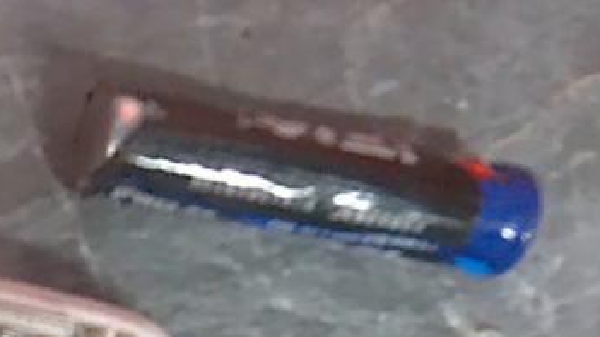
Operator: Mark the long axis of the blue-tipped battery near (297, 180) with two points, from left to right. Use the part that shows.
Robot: (82, 134) and (534, 231)
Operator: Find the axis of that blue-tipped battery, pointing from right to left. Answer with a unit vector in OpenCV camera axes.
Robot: (-0.88, -0.22, -0.43)
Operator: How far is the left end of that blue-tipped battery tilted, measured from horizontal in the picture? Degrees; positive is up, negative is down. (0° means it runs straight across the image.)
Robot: 12
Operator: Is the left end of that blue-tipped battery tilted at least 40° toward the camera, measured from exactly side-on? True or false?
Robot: false
